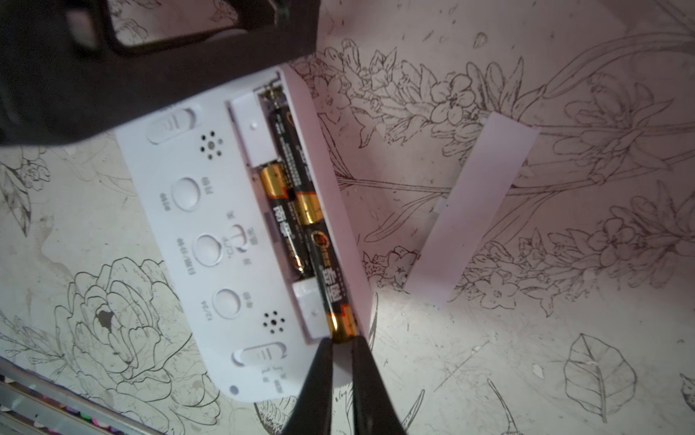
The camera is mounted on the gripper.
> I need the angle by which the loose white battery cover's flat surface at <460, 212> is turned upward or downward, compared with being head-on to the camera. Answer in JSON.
{"direction": "down", "degrees": 10}
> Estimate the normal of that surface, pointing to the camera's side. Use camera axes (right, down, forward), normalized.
[-0.13, 0.19, -0.97]
